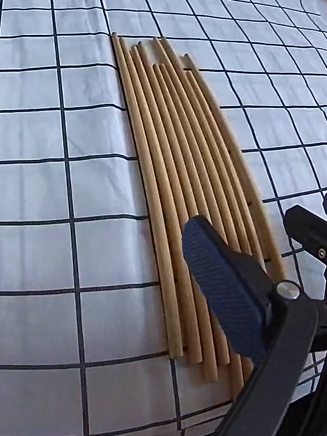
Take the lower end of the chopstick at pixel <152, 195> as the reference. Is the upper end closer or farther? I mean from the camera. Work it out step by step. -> Ends: upper <114, 33>; lower <175, 358>
Axis, lower to upper (right, down, forward): x=-0.19, y=-0.93, z=0.32
Result: Farther
